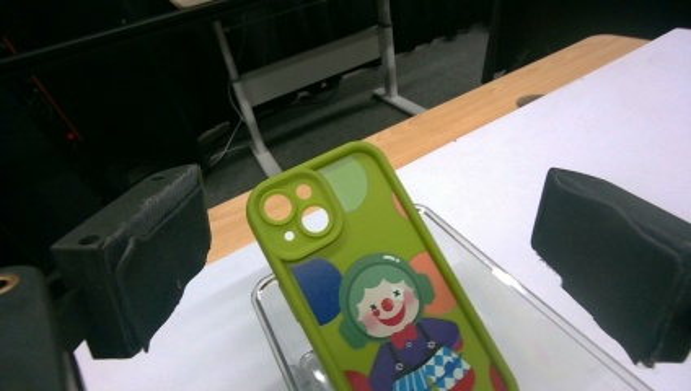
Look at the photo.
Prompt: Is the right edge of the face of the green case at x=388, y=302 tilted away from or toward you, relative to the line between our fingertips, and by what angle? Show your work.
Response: Normal (right, down, forward): [0.15, -0.25, -0.96]
Line between the fingertips: [1.00, 0.01, 0.00]
Result: 9° away

